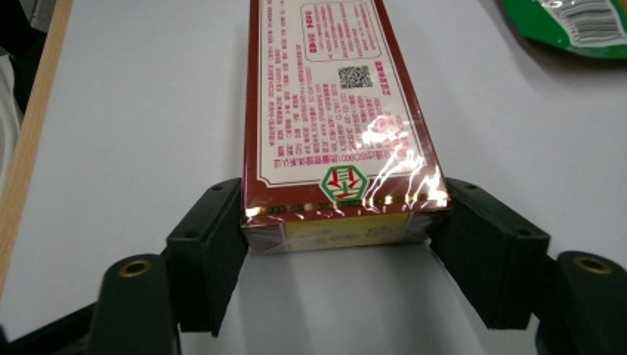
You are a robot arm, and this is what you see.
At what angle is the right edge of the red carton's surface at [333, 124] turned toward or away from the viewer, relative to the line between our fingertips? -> Toward by 2°.
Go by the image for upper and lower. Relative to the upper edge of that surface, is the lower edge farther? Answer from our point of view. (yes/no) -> No.
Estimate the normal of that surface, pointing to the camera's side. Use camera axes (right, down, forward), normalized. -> [-0.03, -0.45, -0.89]
